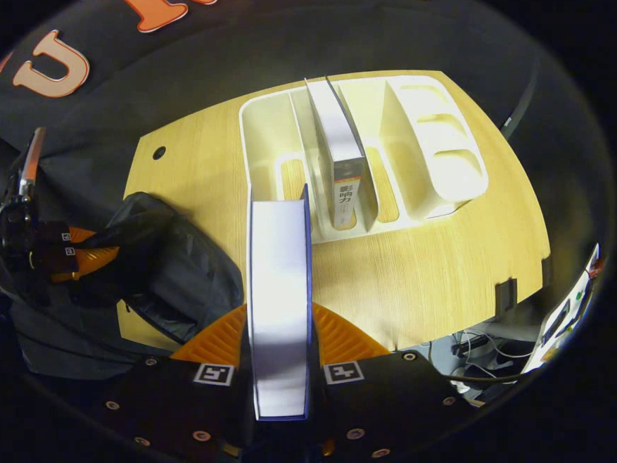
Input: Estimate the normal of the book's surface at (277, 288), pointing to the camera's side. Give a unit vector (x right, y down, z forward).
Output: (0.20, -0.22, -0.95)
